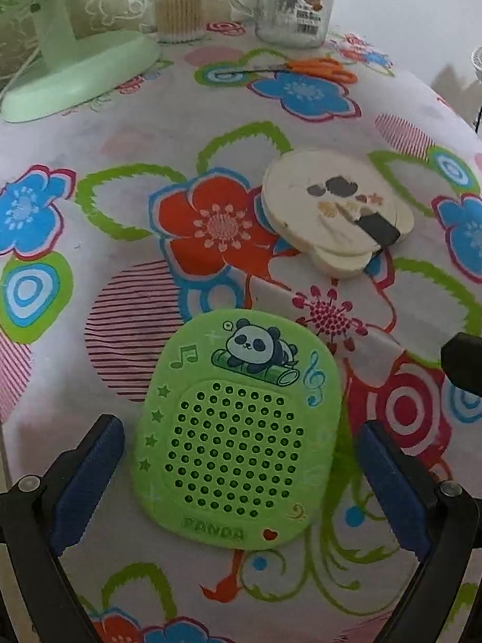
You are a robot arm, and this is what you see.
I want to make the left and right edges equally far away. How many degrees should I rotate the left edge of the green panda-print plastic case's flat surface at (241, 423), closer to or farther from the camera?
Turn it 2 degrees farther from the camera
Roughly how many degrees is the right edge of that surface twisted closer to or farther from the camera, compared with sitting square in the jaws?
1 degree farther
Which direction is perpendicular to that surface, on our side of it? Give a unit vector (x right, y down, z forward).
[0.04, -0.34, -0.94]
